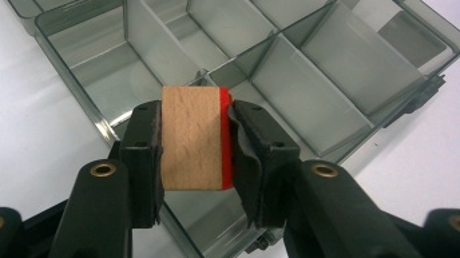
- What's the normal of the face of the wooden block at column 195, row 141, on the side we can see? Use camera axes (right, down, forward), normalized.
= (0.18, -0.23, -0.96)
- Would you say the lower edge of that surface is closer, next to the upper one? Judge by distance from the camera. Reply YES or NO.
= YES
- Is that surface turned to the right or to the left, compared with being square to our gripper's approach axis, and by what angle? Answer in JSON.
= {"direction": "right", "degrees": 1}
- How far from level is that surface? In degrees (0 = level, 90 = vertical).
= 14 degrees
